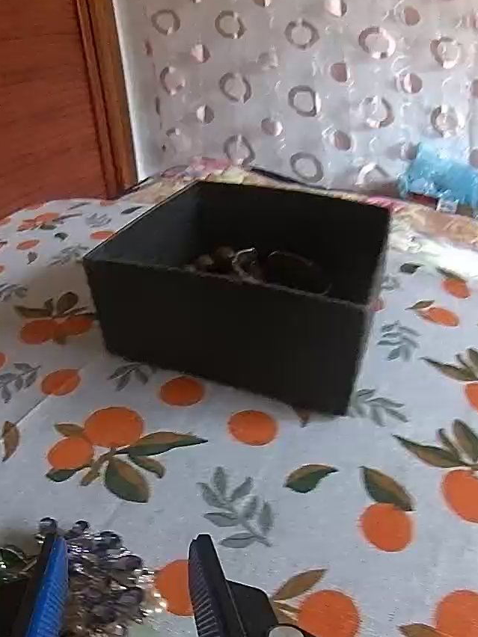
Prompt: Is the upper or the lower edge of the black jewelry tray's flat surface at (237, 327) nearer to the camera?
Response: the upper edge

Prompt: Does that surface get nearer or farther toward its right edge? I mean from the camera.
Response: nearer

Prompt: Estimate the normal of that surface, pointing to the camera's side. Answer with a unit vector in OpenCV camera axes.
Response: [-0.36, 0.51, -0.78]

